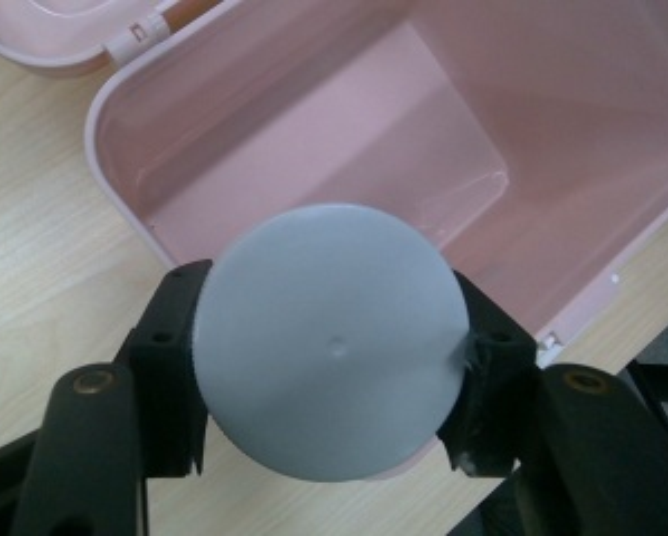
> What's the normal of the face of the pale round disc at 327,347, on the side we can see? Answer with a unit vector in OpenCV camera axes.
[0.21, -0.04, -0.98]
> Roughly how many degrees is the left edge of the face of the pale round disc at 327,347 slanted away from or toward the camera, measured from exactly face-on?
toward by 11°
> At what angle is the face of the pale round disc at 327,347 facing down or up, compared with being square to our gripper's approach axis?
up by 21°
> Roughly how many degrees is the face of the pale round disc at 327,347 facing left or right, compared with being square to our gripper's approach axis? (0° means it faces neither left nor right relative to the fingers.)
right by 4°
